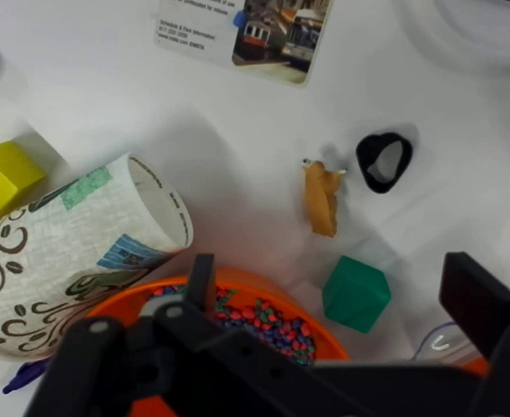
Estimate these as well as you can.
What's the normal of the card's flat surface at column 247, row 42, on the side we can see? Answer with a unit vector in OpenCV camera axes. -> [-0.10, 0.38, -0.92]
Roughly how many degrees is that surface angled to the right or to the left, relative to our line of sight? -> To the left by 7°.
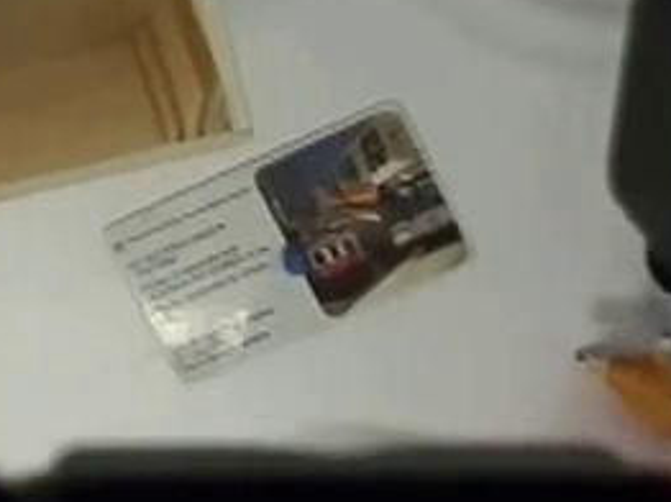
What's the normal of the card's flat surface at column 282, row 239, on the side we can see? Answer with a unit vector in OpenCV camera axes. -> [0.20, 0.51, -0.84]
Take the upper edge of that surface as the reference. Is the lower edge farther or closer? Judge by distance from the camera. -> Farther.
